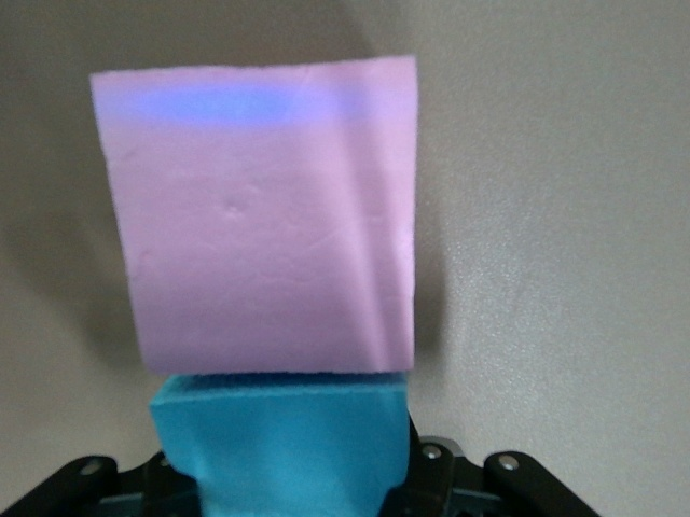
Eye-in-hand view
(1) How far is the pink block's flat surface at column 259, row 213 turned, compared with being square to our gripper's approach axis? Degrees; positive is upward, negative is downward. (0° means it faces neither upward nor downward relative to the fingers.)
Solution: -7
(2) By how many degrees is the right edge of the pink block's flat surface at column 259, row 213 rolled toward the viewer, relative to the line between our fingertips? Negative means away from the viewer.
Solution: 2
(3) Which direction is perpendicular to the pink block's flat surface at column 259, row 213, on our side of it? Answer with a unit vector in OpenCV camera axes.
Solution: [-0.04, 0.24, -0.97]
